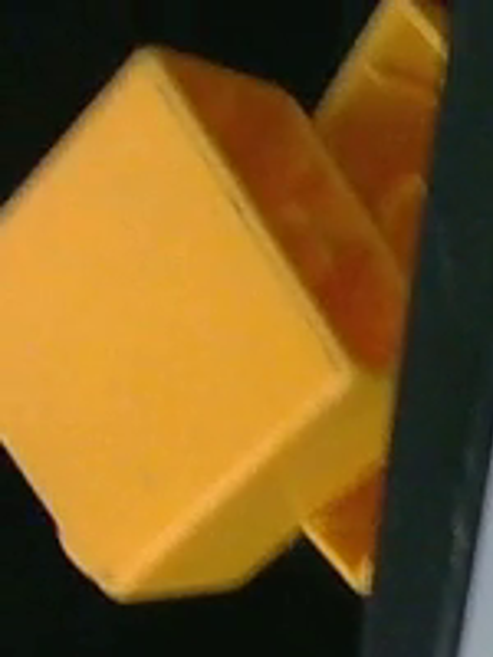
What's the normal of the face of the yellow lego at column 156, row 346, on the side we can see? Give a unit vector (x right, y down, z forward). [-0.75, 0.00, -0.66]
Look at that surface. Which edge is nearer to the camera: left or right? the right edge
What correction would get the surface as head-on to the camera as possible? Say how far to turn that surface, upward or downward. turn it upward by 2°
